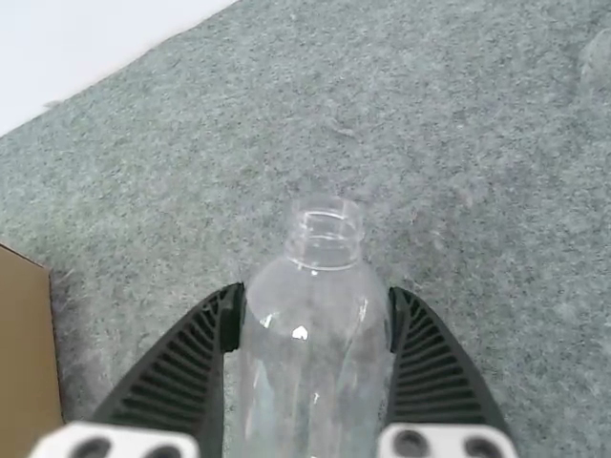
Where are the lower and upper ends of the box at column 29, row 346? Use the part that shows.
column 33, row 455 and column 29, row 244
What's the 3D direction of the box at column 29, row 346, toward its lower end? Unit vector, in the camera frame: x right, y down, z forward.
[0.38, 0.70, -0.60]
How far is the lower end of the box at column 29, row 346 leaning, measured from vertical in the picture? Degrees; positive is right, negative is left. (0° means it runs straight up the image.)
1
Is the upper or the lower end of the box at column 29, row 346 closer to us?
the lower end
